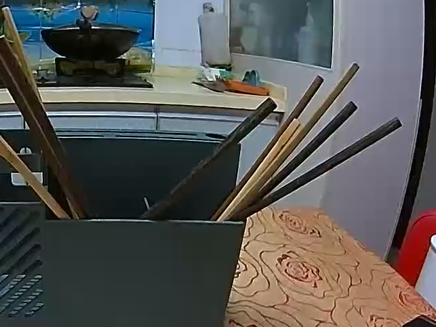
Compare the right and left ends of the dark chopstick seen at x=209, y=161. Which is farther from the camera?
The left end.
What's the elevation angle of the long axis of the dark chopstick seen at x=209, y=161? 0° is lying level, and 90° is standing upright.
52°.
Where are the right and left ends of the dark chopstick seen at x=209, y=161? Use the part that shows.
x=273, y=99 and x=143, y=223
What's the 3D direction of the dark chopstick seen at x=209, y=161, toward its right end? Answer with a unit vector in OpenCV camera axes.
x=0.70, y=-0.64, z=-0.32
